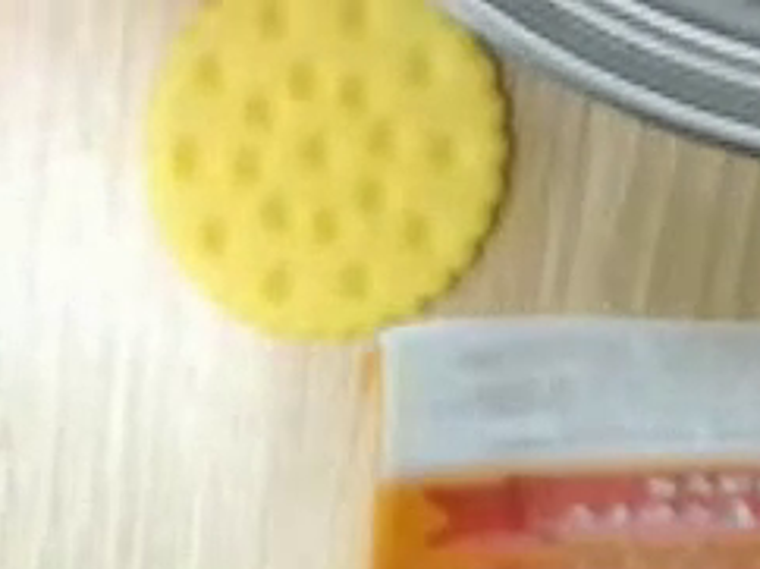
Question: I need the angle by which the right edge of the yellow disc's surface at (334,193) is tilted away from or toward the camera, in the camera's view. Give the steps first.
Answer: Normal (right, down, forward): (-0.04, 0.12, -0.99)
Result: Toward by 4°.

